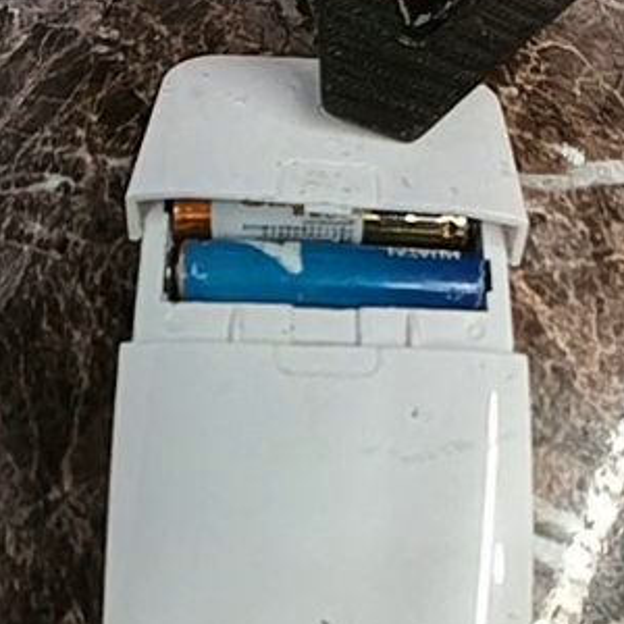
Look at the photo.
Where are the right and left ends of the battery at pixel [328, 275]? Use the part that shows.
[487, 287] and [169, 269]

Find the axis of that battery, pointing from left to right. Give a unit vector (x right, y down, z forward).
[1.00, 0.05, 0.00]

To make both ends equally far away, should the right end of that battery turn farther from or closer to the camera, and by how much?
Turn it closer to the camera by 2°.

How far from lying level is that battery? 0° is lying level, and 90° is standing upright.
0°.

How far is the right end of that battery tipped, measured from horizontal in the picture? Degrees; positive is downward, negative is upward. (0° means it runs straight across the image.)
3

